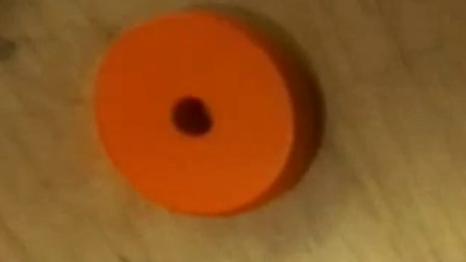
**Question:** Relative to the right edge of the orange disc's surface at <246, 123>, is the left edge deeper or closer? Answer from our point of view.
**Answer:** deeper

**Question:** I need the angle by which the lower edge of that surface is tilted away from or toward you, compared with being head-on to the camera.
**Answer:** 6° away from me

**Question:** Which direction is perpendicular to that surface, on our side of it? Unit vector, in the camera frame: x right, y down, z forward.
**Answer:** [-0.39, 0.10, -0.91]

